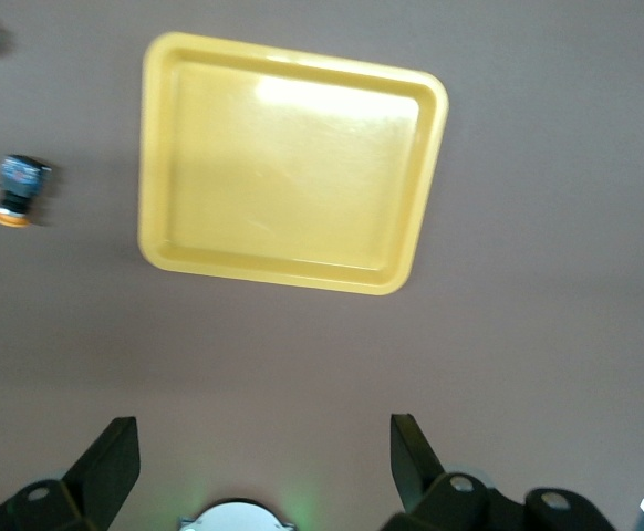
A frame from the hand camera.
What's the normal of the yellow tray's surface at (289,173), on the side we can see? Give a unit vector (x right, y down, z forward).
x=0.09, y=0.32, z=-0.94
